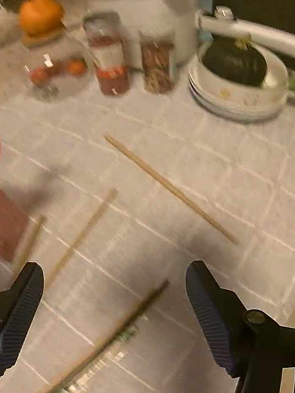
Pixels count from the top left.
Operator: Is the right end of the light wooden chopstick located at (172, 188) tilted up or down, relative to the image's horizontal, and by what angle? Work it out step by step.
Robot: Ends: right (237, 243); left (104, 135)
Result: 39 degrees down
